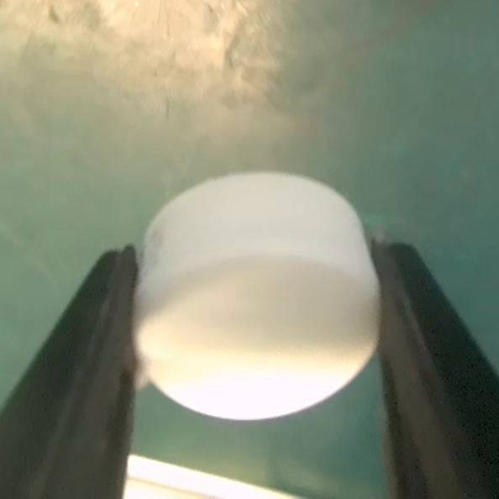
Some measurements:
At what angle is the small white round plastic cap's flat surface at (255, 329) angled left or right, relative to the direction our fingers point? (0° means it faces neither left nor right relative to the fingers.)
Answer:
Right by 3°.
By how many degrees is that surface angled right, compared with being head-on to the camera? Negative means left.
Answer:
6
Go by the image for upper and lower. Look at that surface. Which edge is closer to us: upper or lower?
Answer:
The upper edge.
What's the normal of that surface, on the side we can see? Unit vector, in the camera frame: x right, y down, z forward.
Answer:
x=0.06, y=0.75, z=-0.66
